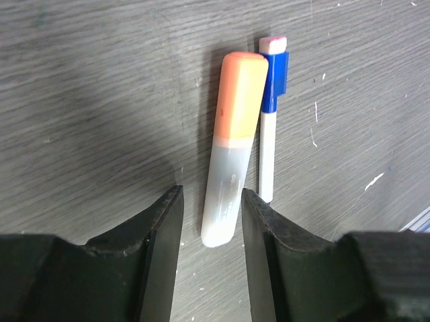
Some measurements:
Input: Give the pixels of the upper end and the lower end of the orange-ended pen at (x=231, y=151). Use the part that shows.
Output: (x=245, y=52) and (x=217, y=248)
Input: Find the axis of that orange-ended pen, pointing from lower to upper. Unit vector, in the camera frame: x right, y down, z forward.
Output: x=0.10, y=-0.88, z=-0.46
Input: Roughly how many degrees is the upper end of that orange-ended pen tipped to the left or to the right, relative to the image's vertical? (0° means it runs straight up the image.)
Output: To the right by 8 degrees
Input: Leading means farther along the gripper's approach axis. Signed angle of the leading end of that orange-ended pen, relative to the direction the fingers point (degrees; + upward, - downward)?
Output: 67
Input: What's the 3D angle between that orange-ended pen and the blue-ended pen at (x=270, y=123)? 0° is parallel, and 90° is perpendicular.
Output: 11 degrees
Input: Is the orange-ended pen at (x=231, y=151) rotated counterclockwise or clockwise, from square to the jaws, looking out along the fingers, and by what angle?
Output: Clockwise by 5 degrees
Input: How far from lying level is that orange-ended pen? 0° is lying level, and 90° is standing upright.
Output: 2 degrees
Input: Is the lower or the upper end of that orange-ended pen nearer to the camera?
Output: The upper end
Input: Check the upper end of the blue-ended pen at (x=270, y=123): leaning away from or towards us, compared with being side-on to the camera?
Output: Towards us
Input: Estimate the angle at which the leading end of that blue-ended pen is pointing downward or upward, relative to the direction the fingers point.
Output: Upward by 75 degrees
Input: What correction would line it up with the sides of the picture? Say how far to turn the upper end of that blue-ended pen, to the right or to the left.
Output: Turn it to the left by 6 degrees
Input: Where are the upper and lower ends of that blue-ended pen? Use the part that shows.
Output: (x=278, y=37) and (x=262, y=201)
